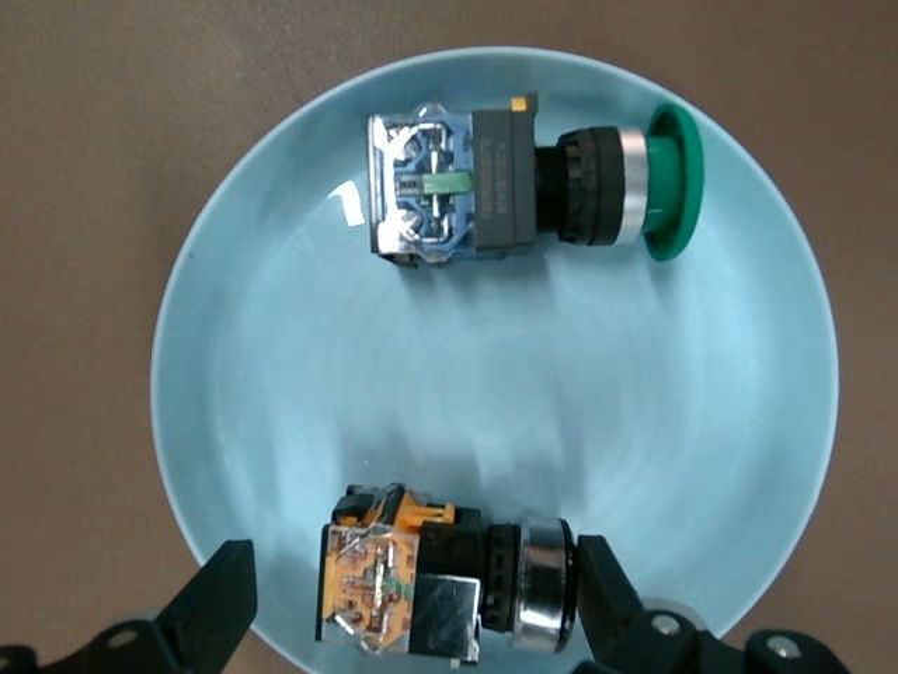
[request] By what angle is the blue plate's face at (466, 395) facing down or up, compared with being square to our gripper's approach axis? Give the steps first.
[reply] Normal (right, down, forward): (0.01, 0.12, -0.99)
Fingers: (0.01, -0.08, 1.00)
Result: down by 3°
